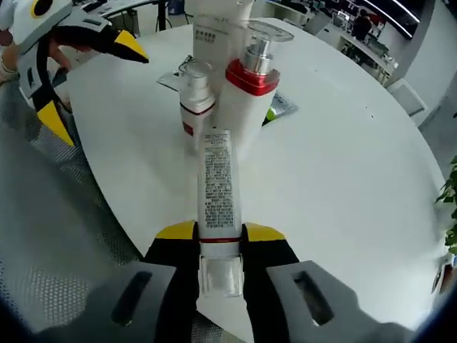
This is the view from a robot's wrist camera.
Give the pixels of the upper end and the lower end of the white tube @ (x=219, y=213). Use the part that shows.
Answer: (x=216, y=129) and (x=222, y=296)
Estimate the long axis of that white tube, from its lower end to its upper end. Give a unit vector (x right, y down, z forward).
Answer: x=-0.05, y=-0.94, z=0.33
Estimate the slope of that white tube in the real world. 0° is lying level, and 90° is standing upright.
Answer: 6°
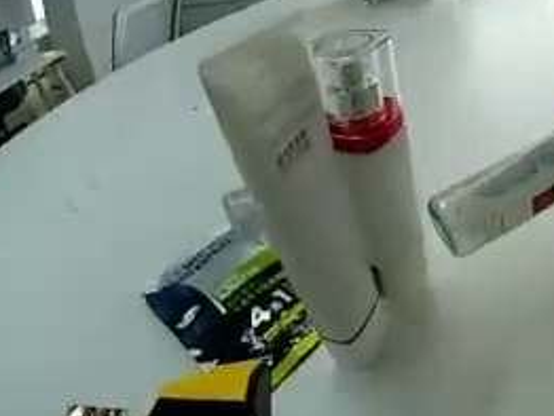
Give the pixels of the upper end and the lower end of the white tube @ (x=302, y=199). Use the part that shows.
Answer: (x=252, y=35) and (x=367, y=357)
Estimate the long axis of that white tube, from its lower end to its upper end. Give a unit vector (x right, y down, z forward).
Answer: x=-0.32, y=-0.80, z=-0.51
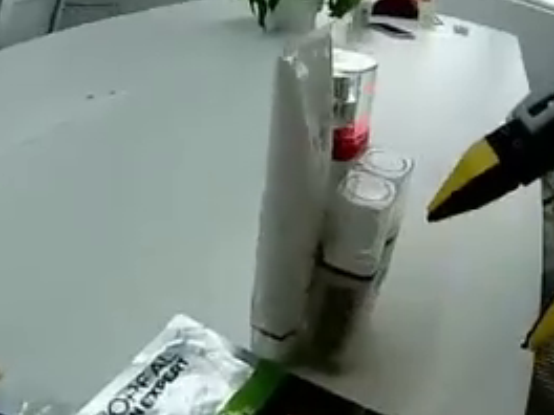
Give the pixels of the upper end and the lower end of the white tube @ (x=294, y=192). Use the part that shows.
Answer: (x=309, y=26) and (x=269, y=358)
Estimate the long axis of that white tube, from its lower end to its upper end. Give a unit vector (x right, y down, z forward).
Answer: x=0.09, y=-0.84, z=-0.54
